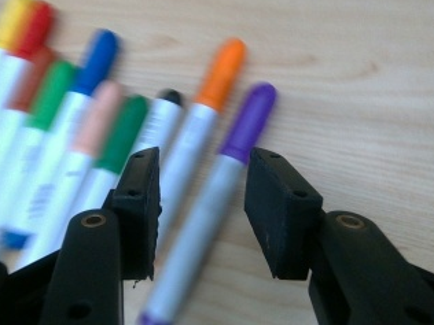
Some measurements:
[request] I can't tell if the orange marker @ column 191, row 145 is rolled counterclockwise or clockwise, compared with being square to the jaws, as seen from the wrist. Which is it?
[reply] Clockwise.
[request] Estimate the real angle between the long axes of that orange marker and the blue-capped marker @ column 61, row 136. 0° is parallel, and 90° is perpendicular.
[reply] 5 degrees.
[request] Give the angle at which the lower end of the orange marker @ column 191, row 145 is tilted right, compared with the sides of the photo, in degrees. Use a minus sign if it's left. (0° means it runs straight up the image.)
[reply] -22
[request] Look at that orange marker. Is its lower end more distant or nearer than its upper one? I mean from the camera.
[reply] Nearer.
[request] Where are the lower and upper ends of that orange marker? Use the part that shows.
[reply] column 149, row 247 and column 234, row 38
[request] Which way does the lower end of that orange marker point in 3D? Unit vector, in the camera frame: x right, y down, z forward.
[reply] [-0.35, 0.91, -0.21]
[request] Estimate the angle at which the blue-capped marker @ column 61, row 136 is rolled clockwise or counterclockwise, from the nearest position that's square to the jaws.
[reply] Clockwise by 22 degrees.
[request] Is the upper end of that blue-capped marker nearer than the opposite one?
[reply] No.
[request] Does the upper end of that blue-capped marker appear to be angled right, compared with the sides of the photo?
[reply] Yes.
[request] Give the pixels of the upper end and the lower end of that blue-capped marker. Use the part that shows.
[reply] column 111, row 31 and column 10, row 248
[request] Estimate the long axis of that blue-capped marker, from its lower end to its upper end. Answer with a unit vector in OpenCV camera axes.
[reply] [0.29, -0.92, 0.27]
